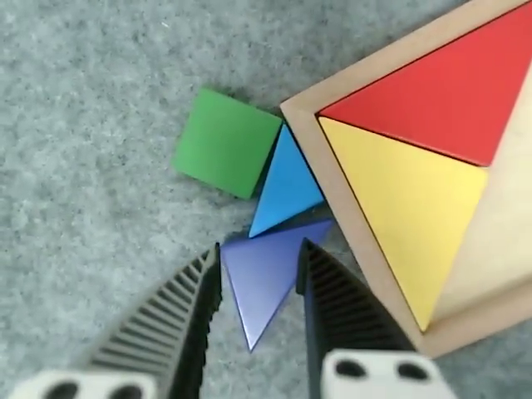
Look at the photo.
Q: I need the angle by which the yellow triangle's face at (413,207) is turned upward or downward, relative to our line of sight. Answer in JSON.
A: {"direction": "down", "degrees": 7}
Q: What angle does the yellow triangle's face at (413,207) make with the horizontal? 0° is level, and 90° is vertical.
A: 1 deg
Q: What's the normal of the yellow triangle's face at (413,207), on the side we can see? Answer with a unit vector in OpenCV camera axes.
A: [-0.05, 0.10, -0.99]
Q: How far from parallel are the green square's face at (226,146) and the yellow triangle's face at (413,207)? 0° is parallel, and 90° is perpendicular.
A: 1 deg
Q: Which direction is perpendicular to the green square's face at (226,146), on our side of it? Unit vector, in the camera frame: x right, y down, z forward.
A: [-0.05, 0.11, -0.99]
